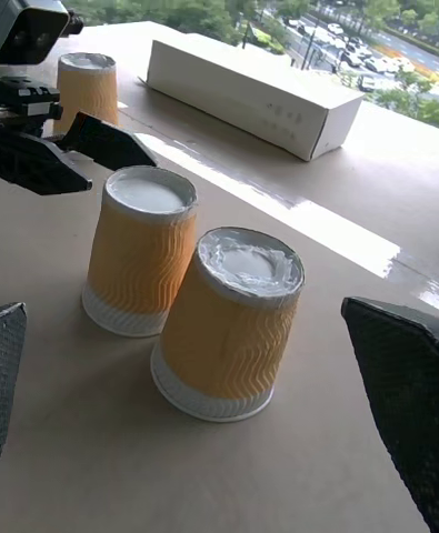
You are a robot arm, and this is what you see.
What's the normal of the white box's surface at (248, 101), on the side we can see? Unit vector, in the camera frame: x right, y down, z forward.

(-0.59, 0.41, -0.70)

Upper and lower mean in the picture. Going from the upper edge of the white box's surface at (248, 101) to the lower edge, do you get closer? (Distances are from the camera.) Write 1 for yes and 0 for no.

0

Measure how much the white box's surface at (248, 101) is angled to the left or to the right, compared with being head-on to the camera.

to the left by 33°

